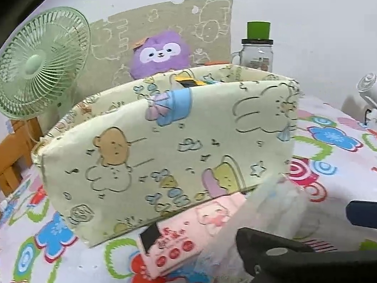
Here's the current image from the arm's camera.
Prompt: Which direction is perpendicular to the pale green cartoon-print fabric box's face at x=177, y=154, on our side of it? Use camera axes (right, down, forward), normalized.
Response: x=0.25, y=0.39, z=-0.88

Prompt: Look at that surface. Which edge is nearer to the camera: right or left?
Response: left

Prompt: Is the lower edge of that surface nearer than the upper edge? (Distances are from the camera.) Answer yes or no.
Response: no

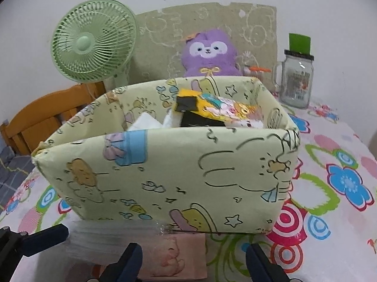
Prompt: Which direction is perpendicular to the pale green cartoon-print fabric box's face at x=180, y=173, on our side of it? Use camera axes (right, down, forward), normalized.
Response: x=-0.11, y=0.52, z=-0.85

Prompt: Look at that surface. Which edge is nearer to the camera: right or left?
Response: right

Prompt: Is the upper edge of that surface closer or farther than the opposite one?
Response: closer

